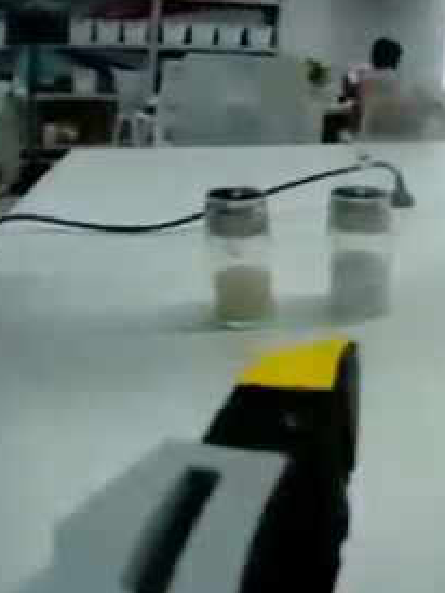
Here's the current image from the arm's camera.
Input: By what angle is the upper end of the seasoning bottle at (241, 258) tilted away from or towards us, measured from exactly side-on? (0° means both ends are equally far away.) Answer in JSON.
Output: {"direction": "towards", "degrees": 23}
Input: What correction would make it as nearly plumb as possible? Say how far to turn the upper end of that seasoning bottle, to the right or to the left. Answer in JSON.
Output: {"turn": "right", "degrees": 1}
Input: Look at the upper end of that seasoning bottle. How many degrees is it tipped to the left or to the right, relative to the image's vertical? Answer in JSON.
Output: {"direction": "left", "degrees": 5}
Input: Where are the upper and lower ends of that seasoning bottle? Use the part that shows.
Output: (237, 189) and (248, 327)
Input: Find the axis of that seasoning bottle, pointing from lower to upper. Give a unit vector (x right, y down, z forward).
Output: (-0.09, -0.89, -0.45)
